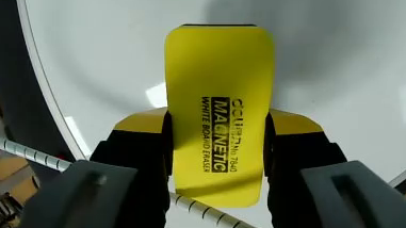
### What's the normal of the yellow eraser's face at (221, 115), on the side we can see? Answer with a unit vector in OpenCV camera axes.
x=-0.06, y=0.41, z=-0.91

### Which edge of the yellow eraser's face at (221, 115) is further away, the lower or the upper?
lower

